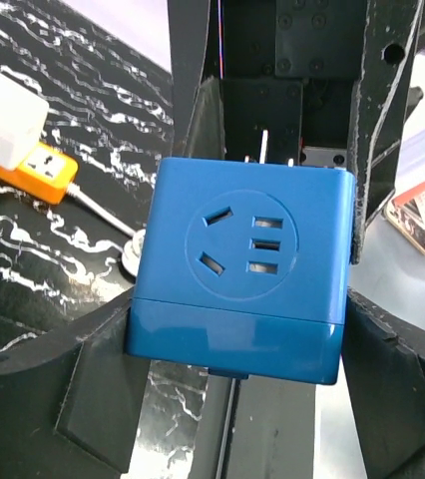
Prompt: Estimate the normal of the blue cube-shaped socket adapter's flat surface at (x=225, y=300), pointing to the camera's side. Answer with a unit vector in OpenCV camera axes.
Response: x=-0.21, y=-0.23, z=-0.95

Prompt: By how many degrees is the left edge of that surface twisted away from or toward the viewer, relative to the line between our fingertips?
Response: Away by 7 degrees

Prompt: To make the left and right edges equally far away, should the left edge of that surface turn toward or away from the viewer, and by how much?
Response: Turn it toward the viewer by 10 degrees

